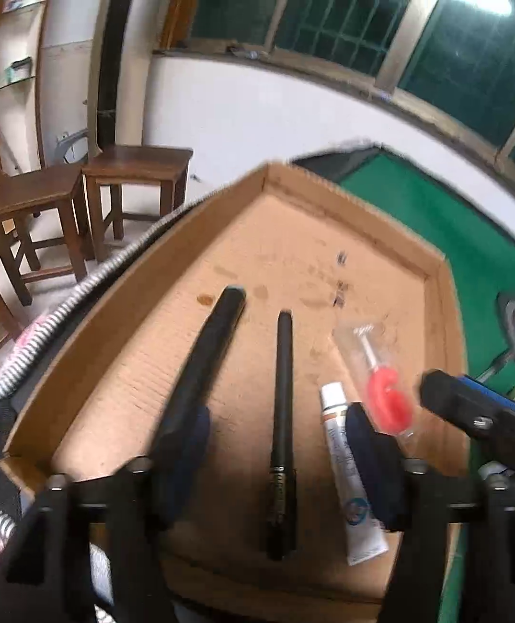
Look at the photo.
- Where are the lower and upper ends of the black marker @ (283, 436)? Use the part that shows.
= (281, 560) and (284, 310)
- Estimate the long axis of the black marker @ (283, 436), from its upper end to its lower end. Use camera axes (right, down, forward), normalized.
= [-0.06, 0.78, -0.62]
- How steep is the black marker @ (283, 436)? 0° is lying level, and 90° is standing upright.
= 0°.
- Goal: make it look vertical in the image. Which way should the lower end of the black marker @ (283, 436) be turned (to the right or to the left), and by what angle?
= Turn it right by 1°.
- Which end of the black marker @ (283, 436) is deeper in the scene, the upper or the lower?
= Upper.
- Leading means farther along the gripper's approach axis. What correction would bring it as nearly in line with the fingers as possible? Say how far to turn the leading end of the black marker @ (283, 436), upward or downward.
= Turn it down by 40°.
